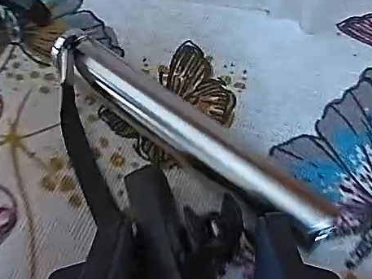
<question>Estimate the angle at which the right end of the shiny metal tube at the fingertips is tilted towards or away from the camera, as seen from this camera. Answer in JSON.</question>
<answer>{"direction": "towards", "degrees": 25}</answer>
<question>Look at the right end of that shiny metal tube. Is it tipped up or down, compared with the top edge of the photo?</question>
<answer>Down</answer>
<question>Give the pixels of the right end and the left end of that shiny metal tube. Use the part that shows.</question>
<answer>332,229 and 55,42</answer>
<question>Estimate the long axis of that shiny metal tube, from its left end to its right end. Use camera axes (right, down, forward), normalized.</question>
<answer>[0.76, 0.52, -0.39]</answer>
